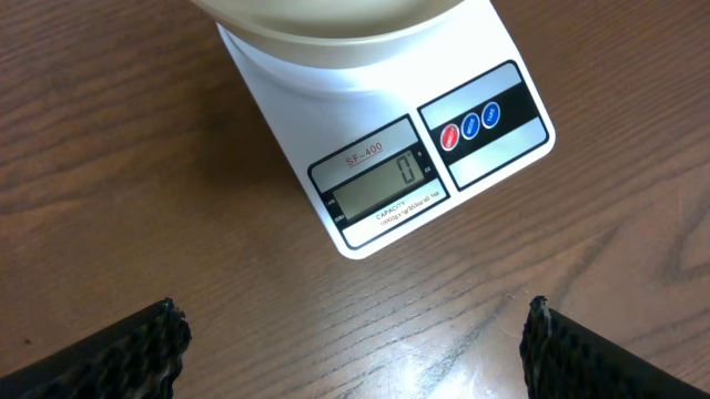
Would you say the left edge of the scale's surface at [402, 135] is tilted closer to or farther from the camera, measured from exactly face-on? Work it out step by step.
Normal (right, down, forward): (0.10, 0.02, -1.00)
Result: Closer
